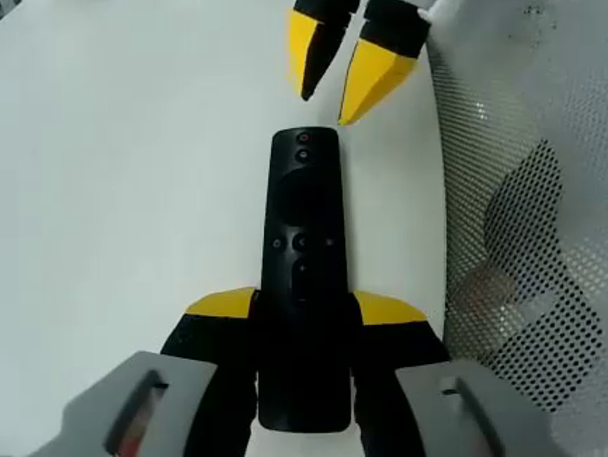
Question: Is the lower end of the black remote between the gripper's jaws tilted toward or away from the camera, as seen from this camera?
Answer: Toward.

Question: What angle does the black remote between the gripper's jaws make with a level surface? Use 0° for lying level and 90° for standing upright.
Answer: 2°.

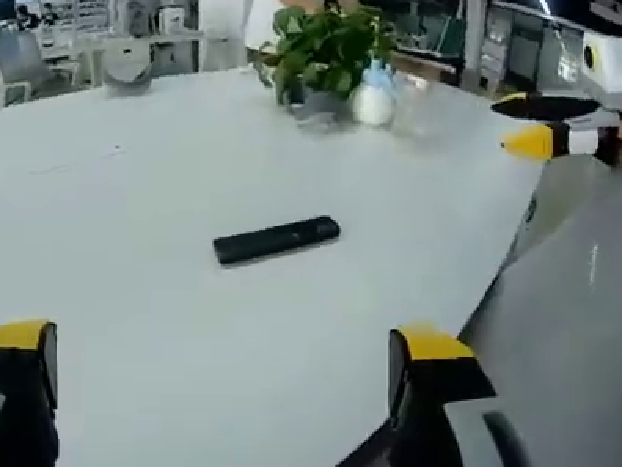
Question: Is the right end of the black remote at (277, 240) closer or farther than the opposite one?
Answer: Farther.

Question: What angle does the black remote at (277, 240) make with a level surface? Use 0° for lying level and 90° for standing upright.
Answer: 0°.

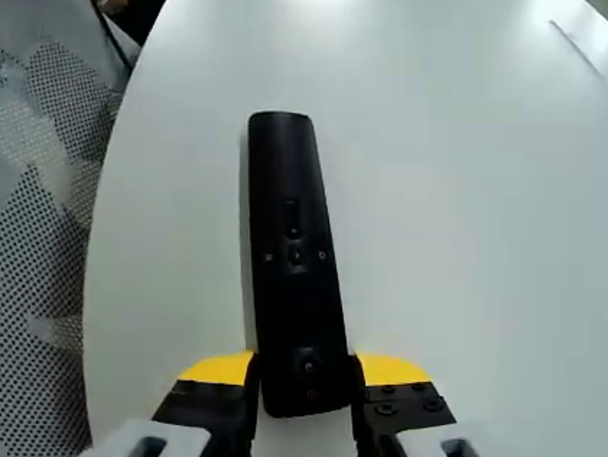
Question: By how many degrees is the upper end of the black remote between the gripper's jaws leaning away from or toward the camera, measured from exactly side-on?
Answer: 19° away.

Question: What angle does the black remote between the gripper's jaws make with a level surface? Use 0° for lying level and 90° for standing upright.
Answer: 1°.

